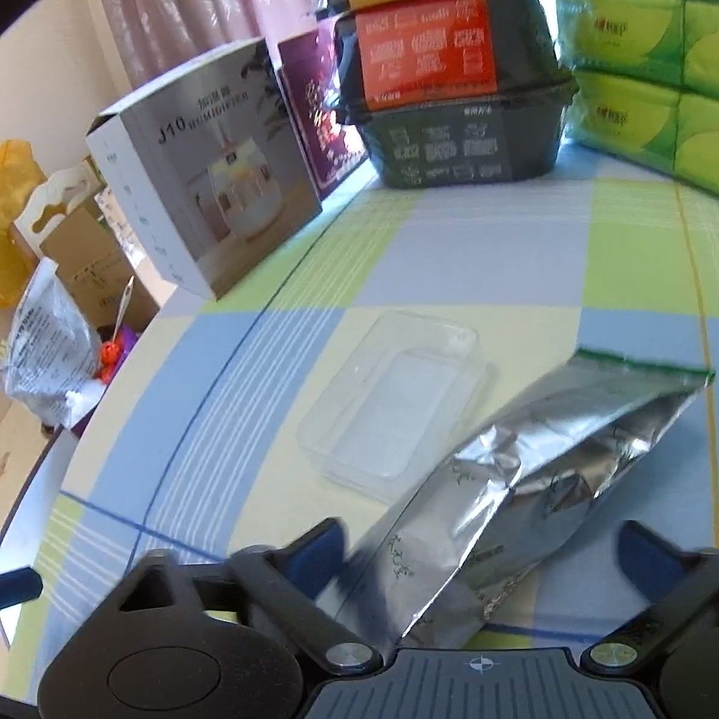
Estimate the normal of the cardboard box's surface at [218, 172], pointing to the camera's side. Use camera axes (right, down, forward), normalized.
[0.71, 0.30, -0.63]
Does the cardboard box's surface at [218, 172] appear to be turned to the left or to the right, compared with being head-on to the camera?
right
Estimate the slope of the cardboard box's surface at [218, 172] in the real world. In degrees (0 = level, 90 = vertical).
89°
